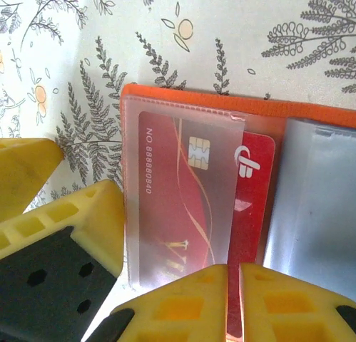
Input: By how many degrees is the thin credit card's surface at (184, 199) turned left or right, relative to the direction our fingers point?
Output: Left by 27 degrees.
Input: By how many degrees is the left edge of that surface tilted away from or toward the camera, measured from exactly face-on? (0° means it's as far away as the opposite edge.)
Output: Away by 38 degrees.
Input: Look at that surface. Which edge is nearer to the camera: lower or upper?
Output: Upper.
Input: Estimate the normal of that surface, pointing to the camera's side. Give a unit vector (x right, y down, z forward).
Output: [-0.60, 0.26, -0.76]
